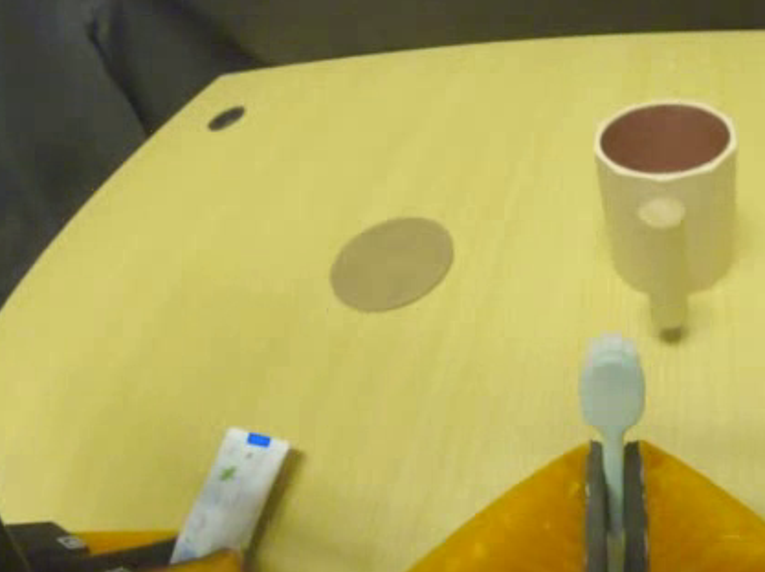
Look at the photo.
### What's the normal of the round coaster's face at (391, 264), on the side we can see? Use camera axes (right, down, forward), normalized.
[-0.37, -0.64, -0.67]

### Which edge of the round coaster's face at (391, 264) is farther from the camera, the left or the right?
left

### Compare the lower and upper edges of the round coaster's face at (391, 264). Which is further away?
upper

